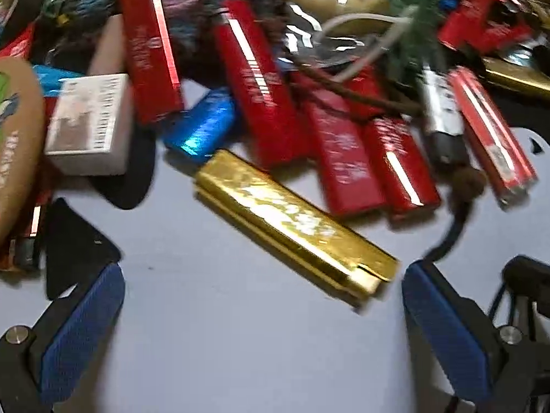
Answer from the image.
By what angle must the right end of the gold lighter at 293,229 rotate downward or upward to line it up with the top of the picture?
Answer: turn it up by 36°
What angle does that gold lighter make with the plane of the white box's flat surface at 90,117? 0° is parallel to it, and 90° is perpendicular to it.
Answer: 6°
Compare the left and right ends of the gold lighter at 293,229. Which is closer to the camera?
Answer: right
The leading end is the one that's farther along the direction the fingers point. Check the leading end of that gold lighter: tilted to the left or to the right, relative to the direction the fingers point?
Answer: left
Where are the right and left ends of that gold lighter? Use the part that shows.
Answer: 384,293 and 203,162
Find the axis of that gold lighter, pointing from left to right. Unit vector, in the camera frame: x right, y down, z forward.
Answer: (0.79, 0.57, -0.21)
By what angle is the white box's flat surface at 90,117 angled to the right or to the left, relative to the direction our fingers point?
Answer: right by 5°
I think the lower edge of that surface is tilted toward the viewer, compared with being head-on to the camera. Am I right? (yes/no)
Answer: yes
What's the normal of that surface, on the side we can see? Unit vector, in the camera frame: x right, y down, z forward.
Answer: (0.11, -0.32, -0.94)
